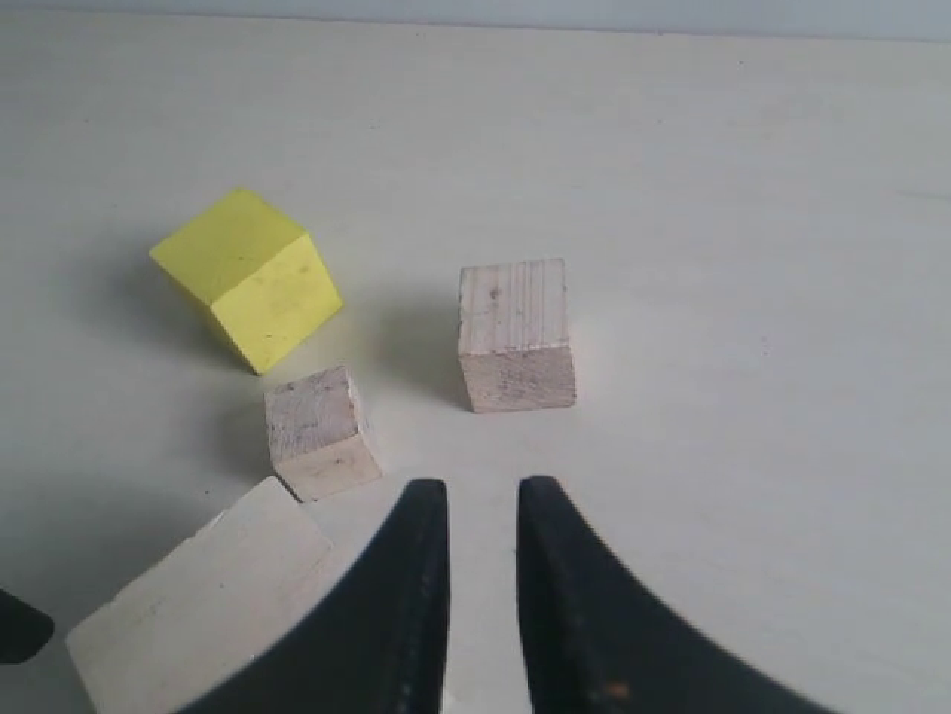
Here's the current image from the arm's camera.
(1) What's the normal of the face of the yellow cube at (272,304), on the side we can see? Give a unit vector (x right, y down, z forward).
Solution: x=0.69, y=0.52, z=-0.51
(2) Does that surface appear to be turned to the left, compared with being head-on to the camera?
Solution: No
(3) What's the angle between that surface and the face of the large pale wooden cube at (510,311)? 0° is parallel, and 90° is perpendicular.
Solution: 90 degrees
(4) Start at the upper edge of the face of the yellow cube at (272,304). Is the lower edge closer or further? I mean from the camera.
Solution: Further
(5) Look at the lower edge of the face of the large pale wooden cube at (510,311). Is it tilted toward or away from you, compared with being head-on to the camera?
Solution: Toward me
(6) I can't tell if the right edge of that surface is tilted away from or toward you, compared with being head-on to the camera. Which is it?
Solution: Toward me
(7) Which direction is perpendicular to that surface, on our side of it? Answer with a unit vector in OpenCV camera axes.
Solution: x=-0.19, y=-0.56, z=-0.81
